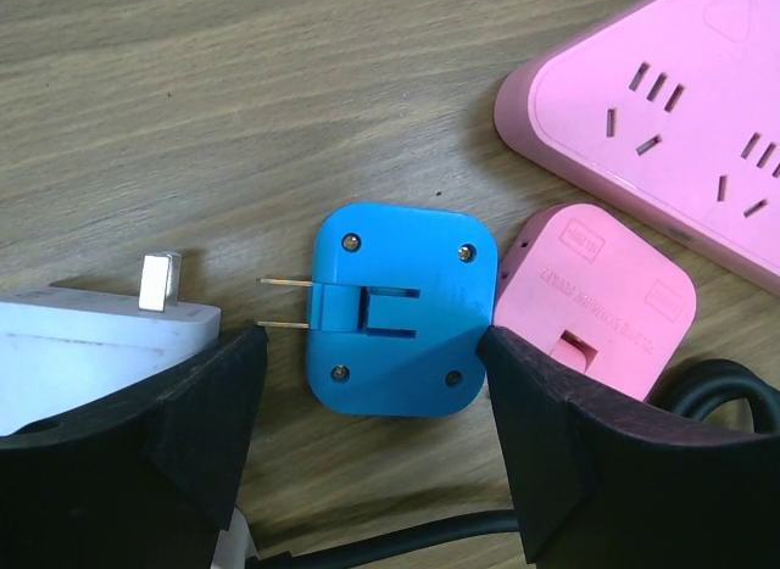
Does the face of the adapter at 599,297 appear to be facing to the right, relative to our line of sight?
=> yep
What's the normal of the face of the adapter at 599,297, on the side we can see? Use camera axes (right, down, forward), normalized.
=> (0.11, 0.15, -0.98)
